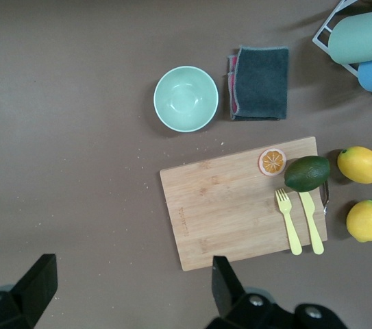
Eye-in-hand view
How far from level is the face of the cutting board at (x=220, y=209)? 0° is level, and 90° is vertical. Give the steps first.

Normal (right, down, forward): [0.10, 0.17, -0.98]
Up: [0.10, 0.17, -0.98]
Result: 0°

